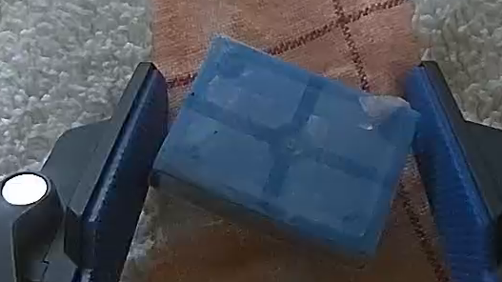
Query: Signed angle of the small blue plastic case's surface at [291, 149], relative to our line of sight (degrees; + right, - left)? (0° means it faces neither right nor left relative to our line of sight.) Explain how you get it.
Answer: Normal (right, down, forward): x=0.02, y=-0.24, z=-0.97
Result: 5
